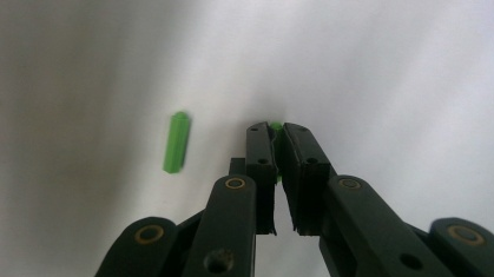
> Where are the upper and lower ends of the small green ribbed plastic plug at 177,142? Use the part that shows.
182,112 and 171,173
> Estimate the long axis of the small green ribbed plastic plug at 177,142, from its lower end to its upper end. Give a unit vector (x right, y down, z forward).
[0.24, -0.93, -0.26]
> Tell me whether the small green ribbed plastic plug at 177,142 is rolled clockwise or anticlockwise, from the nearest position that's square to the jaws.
Clockwise.
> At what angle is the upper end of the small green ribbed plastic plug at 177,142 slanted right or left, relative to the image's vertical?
Right by 10°.
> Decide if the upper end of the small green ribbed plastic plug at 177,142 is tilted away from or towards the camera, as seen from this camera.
Towards.
